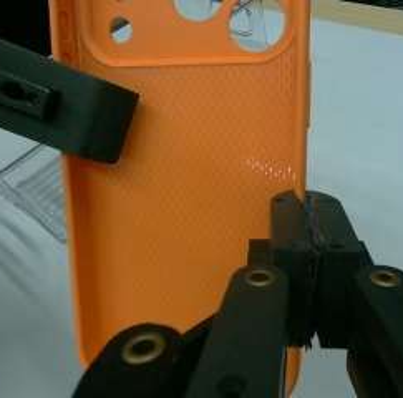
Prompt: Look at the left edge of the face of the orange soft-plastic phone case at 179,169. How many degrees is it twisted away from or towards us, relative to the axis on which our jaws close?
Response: 6 degrees away.

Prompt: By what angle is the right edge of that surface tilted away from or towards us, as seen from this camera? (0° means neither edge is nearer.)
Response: 20 degrees towards.

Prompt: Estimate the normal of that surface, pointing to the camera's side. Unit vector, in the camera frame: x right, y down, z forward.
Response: [-0.28, 0.10, -0.95]

